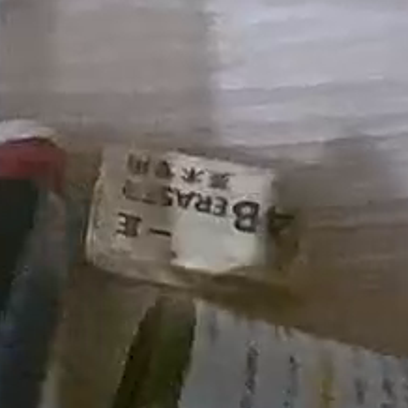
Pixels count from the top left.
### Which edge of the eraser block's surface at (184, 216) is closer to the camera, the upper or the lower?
Lower.

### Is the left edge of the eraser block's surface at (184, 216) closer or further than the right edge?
Closer.

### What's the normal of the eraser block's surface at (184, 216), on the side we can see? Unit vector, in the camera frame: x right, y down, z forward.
x=0.15, y=-0.48, z=-0.87

